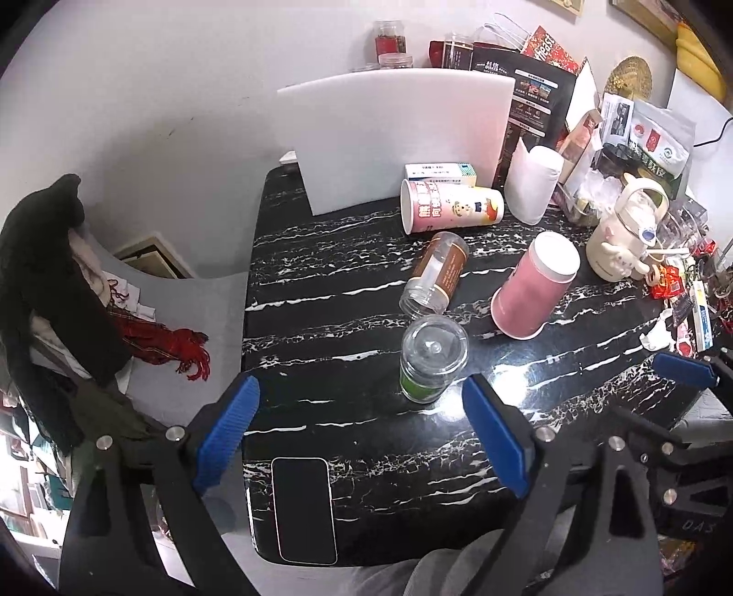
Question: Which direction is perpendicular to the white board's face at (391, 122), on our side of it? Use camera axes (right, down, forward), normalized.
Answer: [0.08, 0.89, -0.44]

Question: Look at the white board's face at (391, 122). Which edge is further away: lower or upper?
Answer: The lower edge.

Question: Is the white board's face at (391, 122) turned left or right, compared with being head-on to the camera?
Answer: Right.

